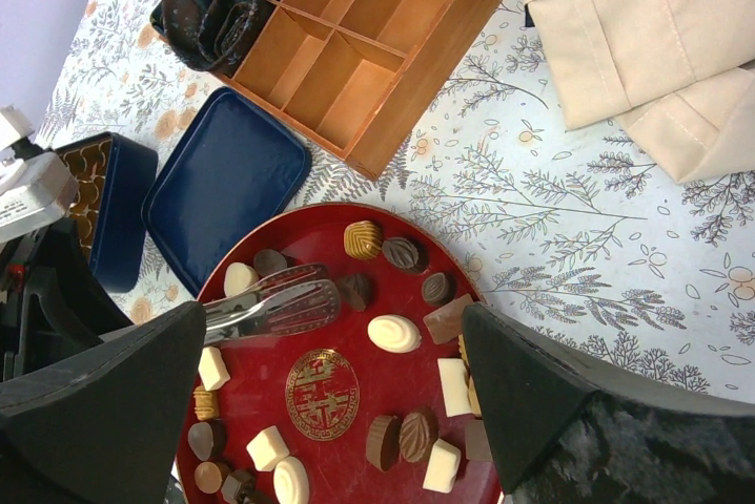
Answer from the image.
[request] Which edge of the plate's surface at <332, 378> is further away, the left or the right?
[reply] the left edge
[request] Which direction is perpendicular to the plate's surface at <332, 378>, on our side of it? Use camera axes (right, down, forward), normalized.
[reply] (-0.47, -0.22, -0.86)
